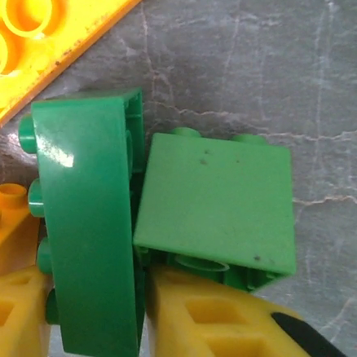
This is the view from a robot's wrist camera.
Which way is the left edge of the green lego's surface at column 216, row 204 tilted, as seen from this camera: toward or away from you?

Toward.

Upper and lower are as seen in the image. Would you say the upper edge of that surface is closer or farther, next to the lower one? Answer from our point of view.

Farther.

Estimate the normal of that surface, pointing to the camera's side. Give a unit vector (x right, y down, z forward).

x=0.11, y=-0.46, z=-0.88

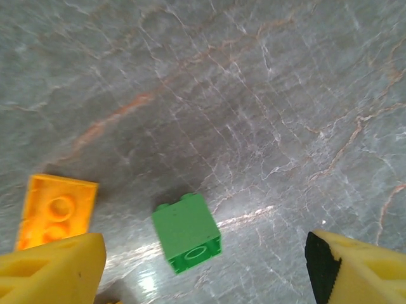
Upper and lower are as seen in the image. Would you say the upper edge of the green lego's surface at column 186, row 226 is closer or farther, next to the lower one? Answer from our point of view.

Farther.

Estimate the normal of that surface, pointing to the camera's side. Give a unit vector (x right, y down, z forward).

x=-0.08, y=-0.61, z=-0.79

